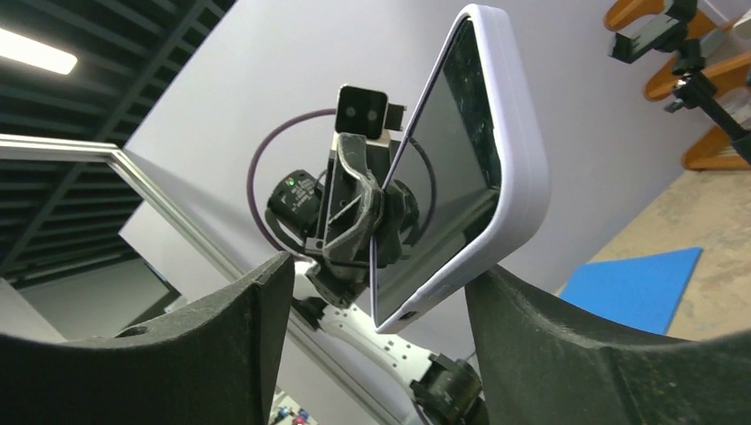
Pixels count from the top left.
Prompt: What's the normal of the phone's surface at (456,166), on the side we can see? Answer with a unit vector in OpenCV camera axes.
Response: x=-0.98, y=-0.09, z=-0.17

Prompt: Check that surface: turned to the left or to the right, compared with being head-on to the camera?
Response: To the left

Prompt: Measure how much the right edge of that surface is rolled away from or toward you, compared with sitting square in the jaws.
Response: Toward me by 78 deg

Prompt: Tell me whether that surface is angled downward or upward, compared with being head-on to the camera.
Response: Upward

